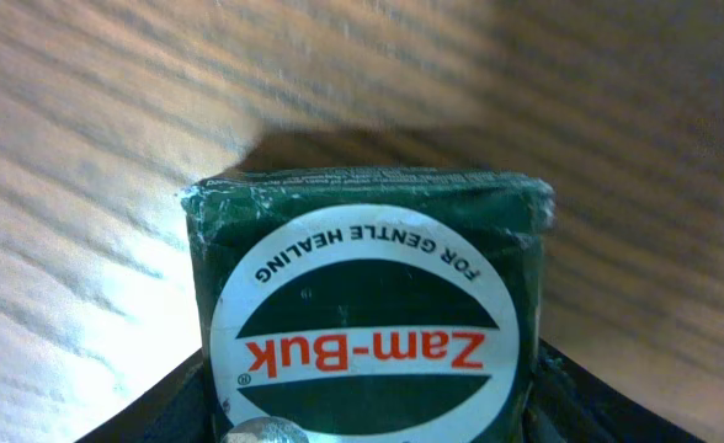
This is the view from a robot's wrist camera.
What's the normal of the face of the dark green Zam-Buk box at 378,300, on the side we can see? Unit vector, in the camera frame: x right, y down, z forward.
x=0.04, y=0.12, z=-0.99
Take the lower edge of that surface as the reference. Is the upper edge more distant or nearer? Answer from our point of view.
Nearer
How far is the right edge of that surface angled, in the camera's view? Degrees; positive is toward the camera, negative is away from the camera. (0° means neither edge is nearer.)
-5
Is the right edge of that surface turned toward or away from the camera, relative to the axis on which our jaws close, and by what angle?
Away by 2 deg
